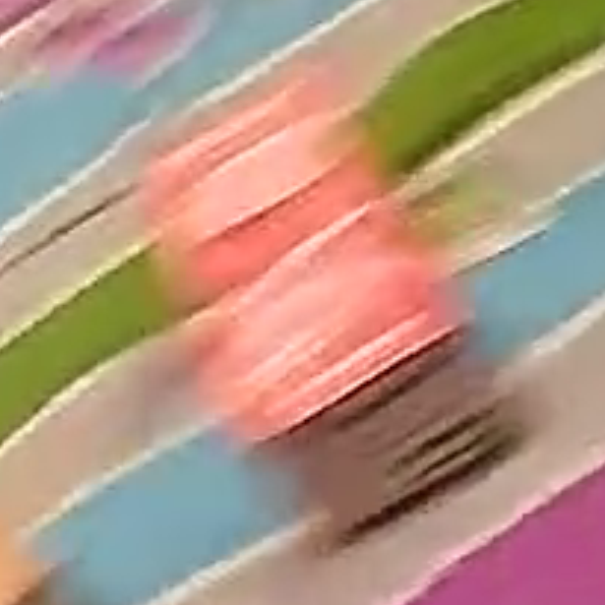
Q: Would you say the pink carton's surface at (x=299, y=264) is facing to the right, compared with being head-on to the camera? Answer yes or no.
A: no
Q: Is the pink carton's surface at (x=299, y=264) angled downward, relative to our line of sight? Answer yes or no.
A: no
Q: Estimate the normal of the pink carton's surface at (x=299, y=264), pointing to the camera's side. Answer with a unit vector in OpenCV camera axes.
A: x=-0.40, y=-0.69, z=-0.60
